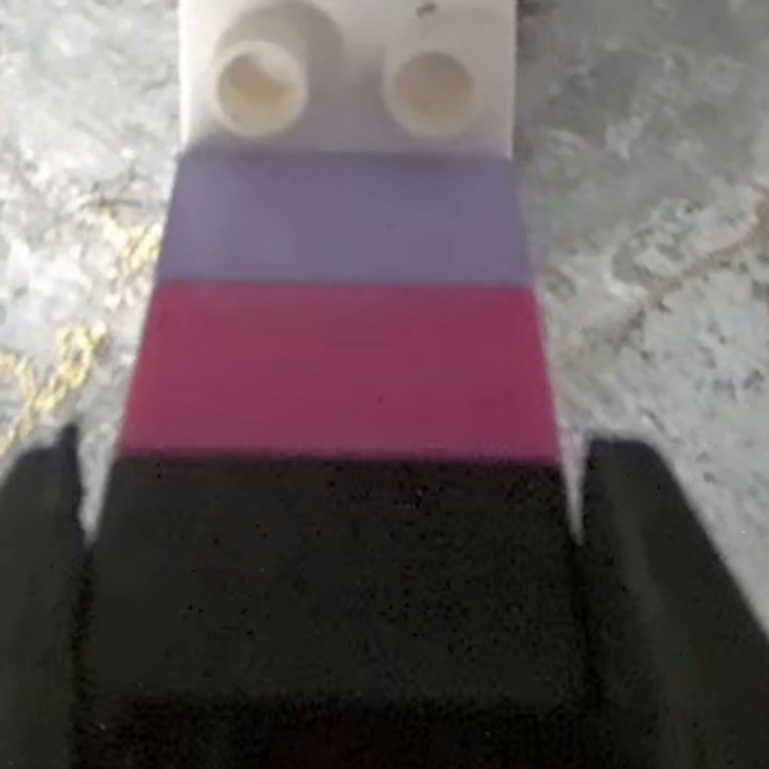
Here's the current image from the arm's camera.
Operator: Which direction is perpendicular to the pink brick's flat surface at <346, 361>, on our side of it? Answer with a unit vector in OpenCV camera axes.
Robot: [0.05, -0.78, -0.62]
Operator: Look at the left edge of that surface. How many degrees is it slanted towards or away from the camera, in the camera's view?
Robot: 3° towards
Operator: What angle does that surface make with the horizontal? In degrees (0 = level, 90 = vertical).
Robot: 88°
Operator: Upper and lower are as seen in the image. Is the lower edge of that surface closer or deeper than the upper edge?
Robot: closer
